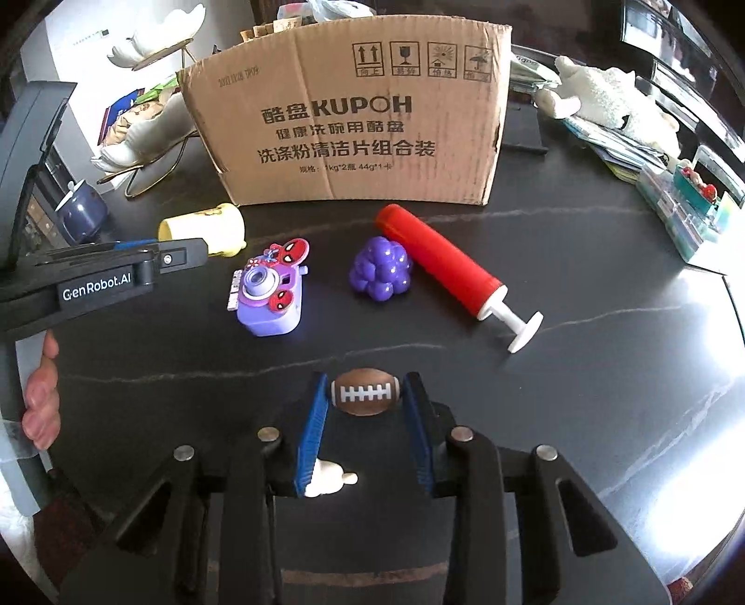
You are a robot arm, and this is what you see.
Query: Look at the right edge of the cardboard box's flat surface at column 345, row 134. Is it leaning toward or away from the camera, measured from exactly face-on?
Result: Toward.
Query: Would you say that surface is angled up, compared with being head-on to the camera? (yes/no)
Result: No.
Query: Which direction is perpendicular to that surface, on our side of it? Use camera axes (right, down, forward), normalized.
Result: (-0.12, 0.87, -0.48)
